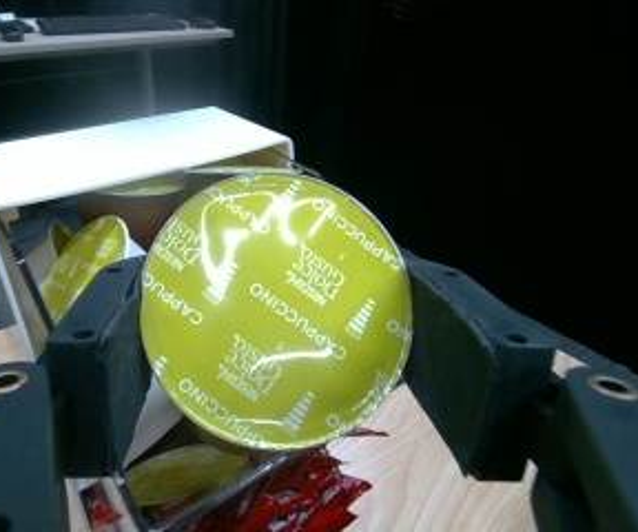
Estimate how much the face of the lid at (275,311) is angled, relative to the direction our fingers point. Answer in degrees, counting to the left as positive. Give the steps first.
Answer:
Normal (right, down, forward): x=0.21, y=-0.20, z=-0.96
Fingers: x=-0.18, y=-0.30, z=0.94
Result: -2
